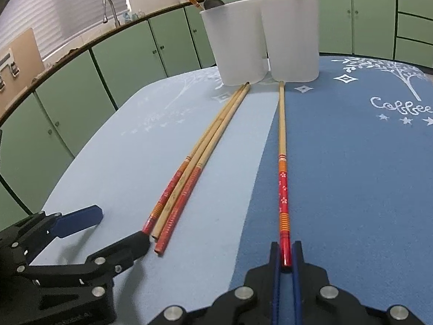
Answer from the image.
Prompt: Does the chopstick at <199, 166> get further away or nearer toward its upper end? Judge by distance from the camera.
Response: further away

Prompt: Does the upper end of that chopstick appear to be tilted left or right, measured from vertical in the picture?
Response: right

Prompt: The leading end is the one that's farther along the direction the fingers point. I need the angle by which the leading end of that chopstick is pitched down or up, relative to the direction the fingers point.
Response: up by 38 degrees

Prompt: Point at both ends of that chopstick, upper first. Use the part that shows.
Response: <250, 84> and <158, 254>

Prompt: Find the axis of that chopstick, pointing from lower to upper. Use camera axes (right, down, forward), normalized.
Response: x=0.35, y=-0.70, z=0.62

